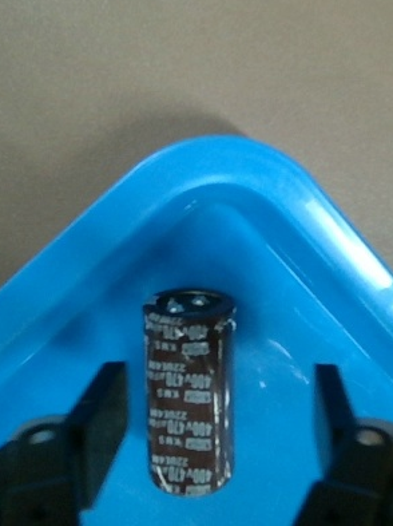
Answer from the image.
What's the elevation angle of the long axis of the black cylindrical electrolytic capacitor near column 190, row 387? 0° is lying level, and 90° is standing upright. 1 deg
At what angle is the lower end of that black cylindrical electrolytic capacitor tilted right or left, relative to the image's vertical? right by 1 deg
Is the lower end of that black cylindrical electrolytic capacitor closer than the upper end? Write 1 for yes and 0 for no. 0
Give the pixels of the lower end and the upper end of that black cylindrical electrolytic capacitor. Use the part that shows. column 192, row 496 and column 188, row 290
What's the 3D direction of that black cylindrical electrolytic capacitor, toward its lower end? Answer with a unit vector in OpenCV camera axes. (0.02, 0.97, 0.26)
